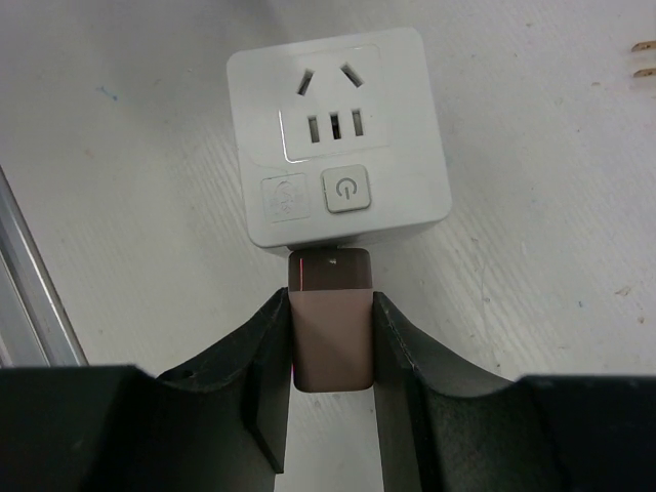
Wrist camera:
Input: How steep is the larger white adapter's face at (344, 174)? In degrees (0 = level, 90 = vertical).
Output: 8°
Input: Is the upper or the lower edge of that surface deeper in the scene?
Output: upper
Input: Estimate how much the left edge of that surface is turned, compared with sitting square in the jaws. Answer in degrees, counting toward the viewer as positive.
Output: 0
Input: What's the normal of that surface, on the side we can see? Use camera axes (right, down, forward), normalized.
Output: x=-0.03, y=-0.08, z=-1.00
